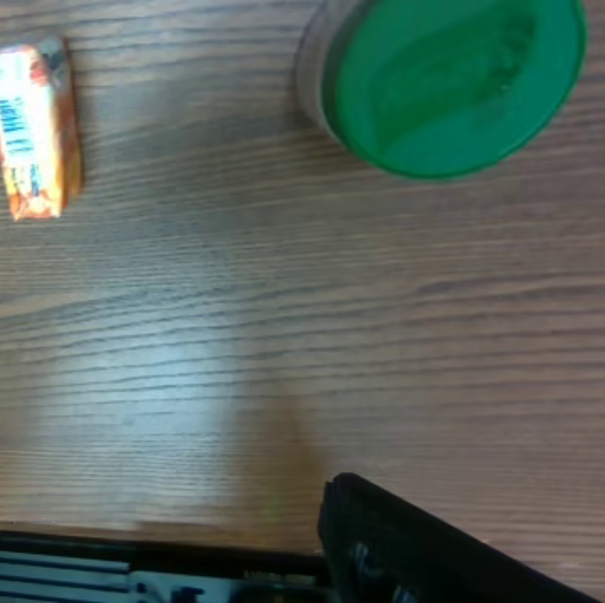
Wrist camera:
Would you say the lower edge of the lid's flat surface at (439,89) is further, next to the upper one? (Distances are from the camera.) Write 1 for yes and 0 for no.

1

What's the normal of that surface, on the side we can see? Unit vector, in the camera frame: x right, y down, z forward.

(0.00, 0.49, -0.87)

